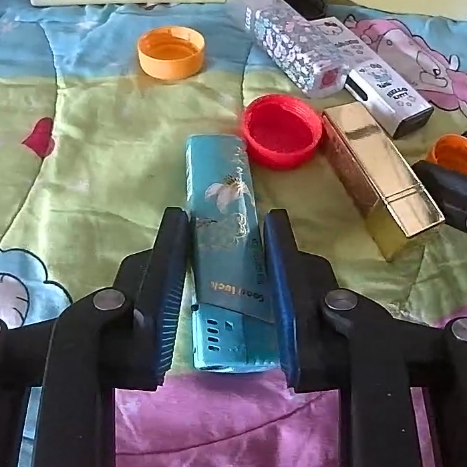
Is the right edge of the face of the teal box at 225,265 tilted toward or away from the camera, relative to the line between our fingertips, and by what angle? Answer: Away by 3°.
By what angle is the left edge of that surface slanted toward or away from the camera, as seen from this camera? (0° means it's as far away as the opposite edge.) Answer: Toward by 4°.
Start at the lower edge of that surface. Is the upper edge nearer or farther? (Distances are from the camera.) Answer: Farther.
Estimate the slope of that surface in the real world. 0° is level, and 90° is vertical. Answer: 2°.
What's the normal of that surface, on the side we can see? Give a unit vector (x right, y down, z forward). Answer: [0.08, -0.48, -0.87]
